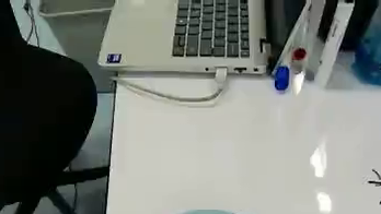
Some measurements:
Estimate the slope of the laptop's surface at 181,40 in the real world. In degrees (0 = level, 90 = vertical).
2°

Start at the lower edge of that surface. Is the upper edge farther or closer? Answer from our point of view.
farther

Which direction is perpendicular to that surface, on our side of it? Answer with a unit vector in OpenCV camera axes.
(-0.09, -0.76, -0.64)

